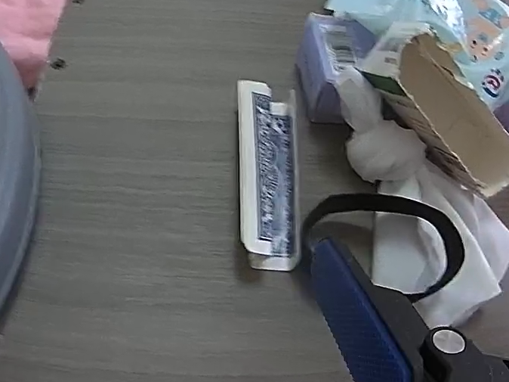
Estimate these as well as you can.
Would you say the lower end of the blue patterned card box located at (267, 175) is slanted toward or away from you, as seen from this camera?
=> Toward
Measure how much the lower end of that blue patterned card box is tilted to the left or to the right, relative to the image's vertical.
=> 3 degrees right
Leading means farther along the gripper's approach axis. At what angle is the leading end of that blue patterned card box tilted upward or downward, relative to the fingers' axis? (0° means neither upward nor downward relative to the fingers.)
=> 39 degrees up
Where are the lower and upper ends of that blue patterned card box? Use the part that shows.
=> (270, 273) and (260, 78)
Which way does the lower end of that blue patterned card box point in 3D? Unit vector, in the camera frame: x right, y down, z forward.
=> x=0.03, y=0.87, z=-0.48
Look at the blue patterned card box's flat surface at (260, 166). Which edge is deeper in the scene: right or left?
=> Right
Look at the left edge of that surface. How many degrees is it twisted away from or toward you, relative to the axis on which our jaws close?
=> 6 degrees toward
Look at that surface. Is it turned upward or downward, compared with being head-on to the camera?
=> Up
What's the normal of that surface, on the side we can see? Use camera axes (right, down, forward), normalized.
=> x=0.29, y=-0.50, z=-0.82
